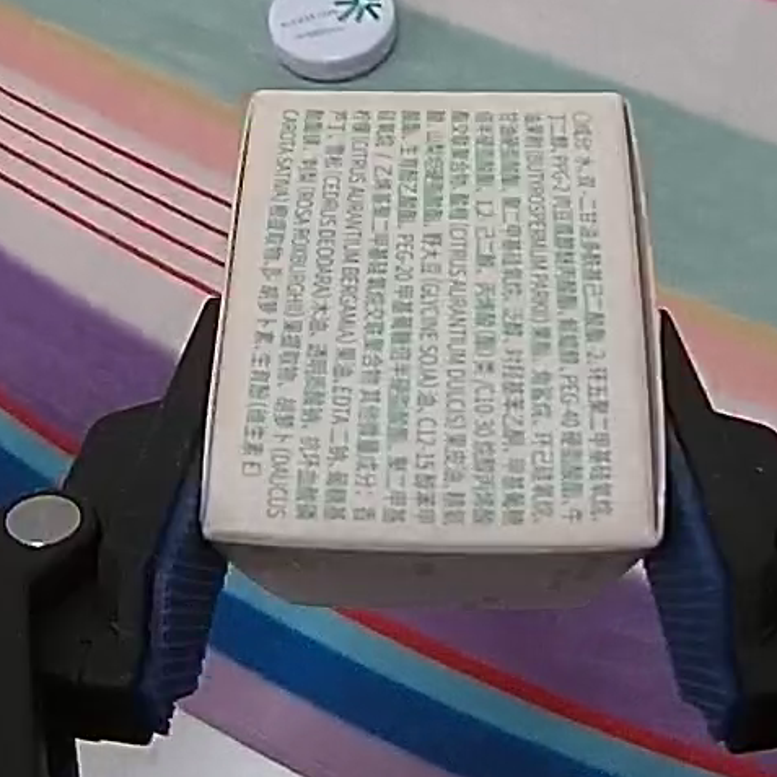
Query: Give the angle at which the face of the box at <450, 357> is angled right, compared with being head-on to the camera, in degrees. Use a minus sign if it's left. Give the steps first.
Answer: Normal (right, down, forward): [-0.08, -0.33, -0.94]
Result: -2
